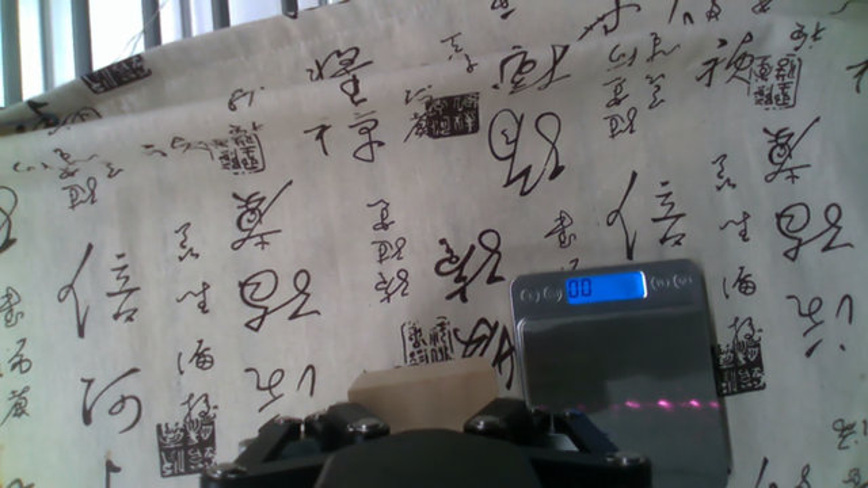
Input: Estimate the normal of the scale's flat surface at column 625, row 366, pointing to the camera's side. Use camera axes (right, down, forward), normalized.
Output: [0.01, -0.08, -1.00]
